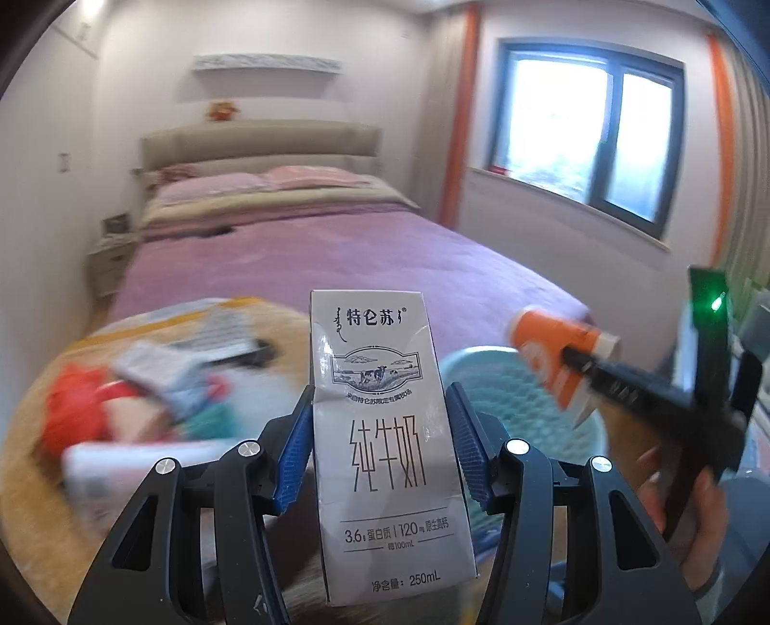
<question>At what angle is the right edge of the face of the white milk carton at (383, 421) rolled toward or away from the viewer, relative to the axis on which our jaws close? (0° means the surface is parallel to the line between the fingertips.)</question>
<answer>away by 5 degrees</answer>
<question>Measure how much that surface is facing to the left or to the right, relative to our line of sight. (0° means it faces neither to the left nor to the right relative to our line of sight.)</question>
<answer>right by 6 degrees</answer>
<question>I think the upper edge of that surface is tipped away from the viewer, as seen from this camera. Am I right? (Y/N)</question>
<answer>Y</answer>
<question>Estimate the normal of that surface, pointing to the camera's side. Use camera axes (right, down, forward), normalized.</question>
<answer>(0.11, -0.57, -0.81)</answer>
